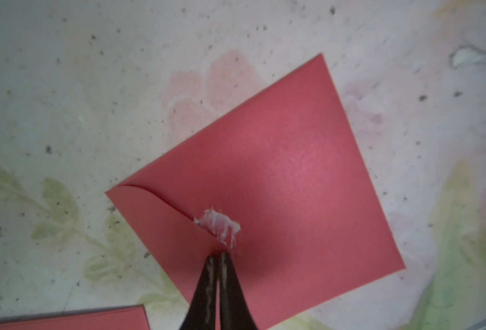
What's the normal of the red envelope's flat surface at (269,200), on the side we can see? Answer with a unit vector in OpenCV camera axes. (0.13, 0.26, -0.96)
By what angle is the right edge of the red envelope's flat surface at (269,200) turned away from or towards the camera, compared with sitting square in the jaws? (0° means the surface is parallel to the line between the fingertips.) 0 deg
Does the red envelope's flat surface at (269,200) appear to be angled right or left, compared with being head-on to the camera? right
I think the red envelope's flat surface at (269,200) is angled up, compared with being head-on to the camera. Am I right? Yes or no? no
